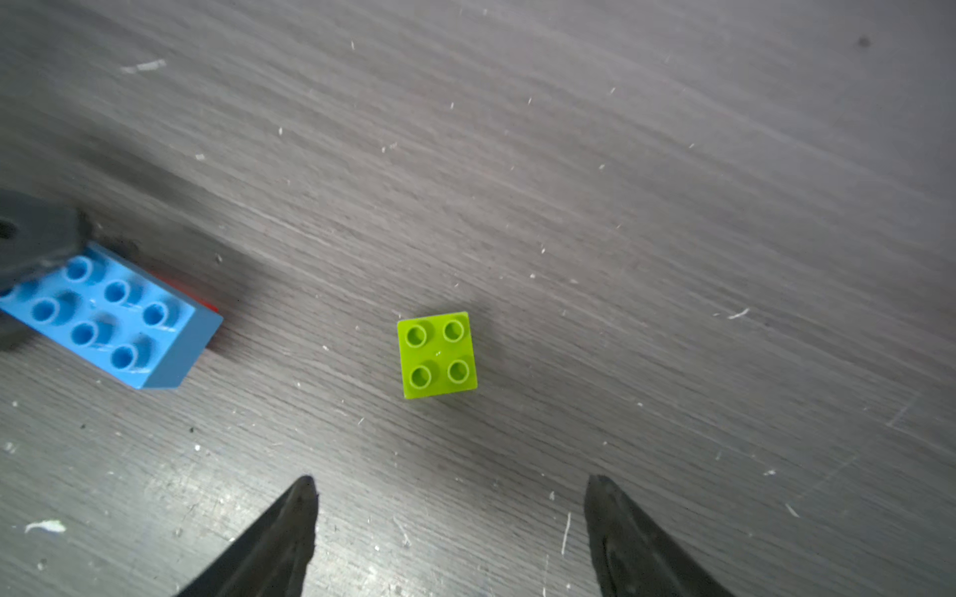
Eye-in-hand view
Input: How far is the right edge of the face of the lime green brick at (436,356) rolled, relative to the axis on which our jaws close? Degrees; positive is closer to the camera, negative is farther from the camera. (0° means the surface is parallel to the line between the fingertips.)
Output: -4
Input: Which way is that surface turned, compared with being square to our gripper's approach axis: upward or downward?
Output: up
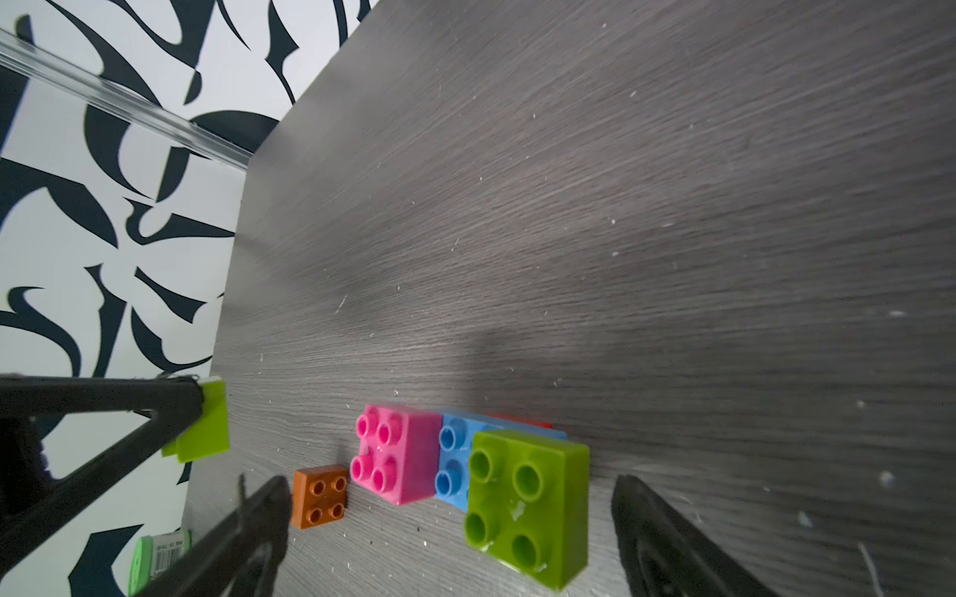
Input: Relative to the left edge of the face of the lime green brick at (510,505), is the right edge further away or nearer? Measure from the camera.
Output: nearer
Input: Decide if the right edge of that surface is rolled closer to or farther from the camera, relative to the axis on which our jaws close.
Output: closer
